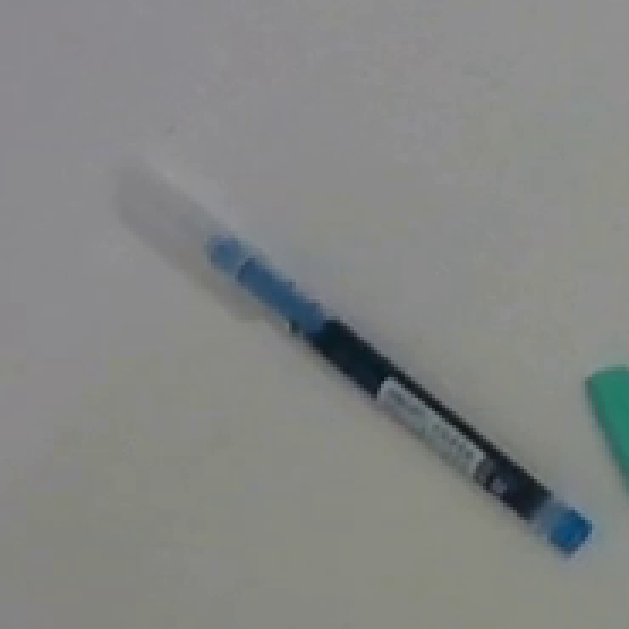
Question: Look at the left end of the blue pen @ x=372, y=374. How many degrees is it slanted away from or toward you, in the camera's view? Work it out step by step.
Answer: Ends: left x=122, y=176; right x=583, y=542
Axis, right to left (right, down, forward): [-0.66, -0.53, 0.54]
Result: away from me by 31 deg

